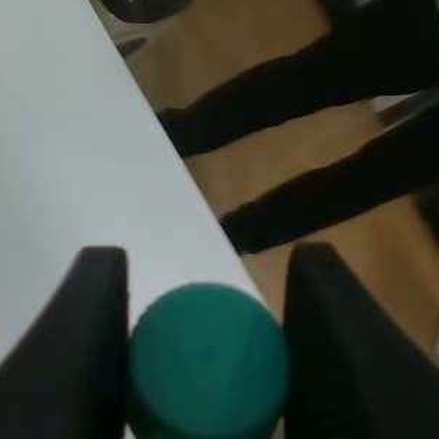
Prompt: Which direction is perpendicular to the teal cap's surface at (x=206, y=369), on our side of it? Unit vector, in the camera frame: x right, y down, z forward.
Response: (0.16, -0.65, -0.74)

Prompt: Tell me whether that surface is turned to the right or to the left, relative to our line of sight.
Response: to the right

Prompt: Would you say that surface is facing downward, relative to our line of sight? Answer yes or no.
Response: no

